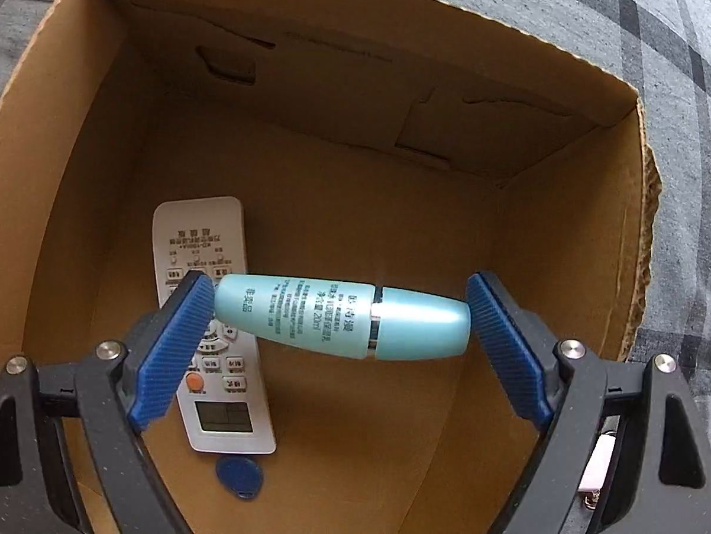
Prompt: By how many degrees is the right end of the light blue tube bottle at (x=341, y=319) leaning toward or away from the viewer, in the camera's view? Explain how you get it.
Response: Ends: right (x=469, y=332); left (x=215, y=293)
Axis, left to right (right, down, forward): (0.99, 0.14, -0.04)
Result: Toward by 3°.

